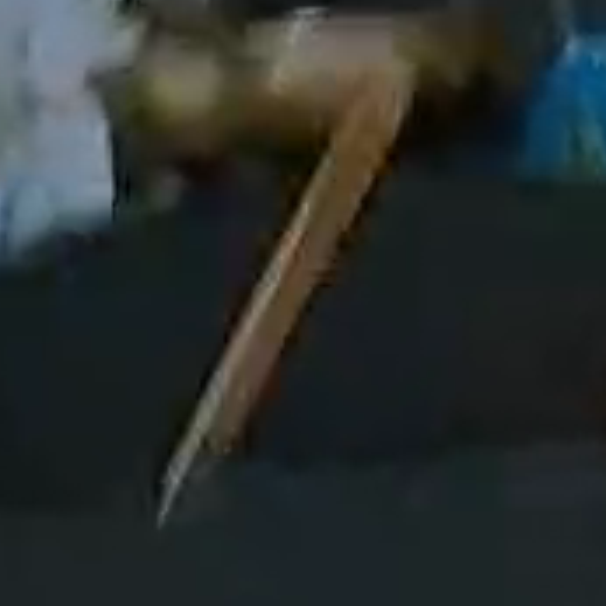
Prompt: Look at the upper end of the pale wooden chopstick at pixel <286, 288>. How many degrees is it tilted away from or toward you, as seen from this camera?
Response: 23° toward me.

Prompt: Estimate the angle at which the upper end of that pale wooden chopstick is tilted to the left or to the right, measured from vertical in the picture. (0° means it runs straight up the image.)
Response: 28° to the right.

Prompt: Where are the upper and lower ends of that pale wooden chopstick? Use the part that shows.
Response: <406, 69> and <171, 514>

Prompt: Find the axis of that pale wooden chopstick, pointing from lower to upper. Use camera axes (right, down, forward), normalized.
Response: x=0.39, y=-0.83, z=-0.38

